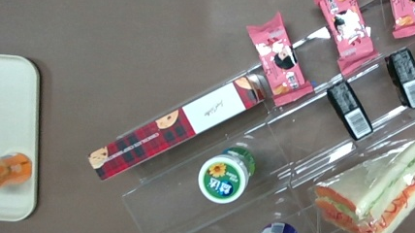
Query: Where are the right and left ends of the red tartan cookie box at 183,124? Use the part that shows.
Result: 261,85 and 93,169
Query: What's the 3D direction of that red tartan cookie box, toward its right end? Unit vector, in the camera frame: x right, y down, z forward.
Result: x=0.85, y=-0.44, z=-0.28
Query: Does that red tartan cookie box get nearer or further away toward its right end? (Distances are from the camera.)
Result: nearer
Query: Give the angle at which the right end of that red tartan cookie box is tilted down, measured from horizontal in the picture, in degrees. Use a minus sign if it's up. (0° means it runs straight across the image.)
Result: -27
